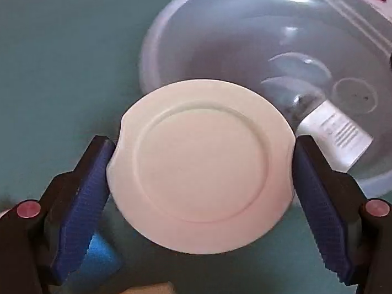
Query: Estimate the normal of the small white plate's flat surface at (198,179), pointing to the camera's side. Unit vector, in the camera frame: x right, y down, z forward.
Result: x=0.01, y=-0.39, z=-0.92
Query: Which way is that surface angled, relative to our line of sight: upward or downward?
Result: upward
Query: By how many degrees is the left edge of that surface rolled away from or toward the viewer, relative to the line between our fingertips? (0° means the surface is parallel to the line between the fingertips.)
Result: toward the viewer by 1 degree
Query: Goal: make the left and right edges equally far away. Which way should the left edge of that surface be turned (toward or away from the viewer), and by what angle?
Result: turn it away from the viewer by 1 degree
